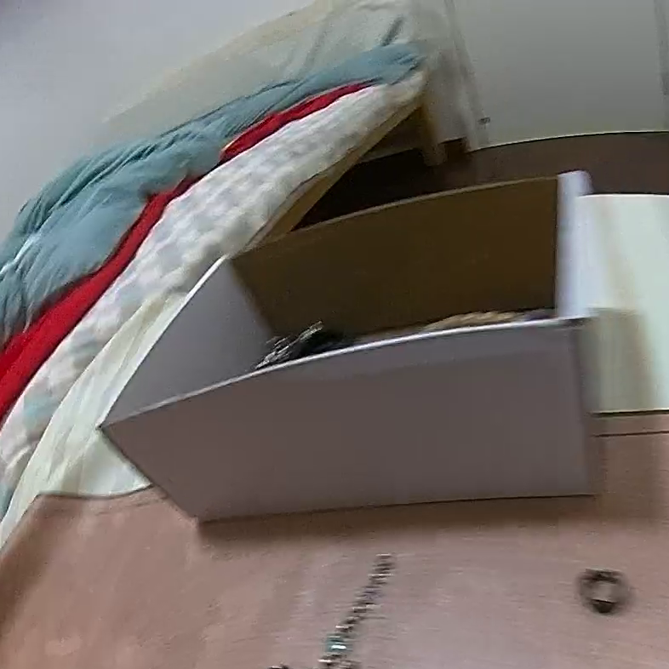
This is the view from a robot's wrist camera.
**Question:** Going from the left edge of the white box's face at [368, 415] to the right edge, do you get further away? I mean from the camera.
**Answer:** nope

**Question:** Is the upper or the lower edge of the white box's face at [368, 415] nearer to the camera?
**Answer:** upper

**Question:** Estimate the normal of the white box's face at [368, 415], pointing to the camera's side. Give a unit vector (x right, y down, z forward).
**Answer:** x=-0.28, y=0.61, z=-0.74

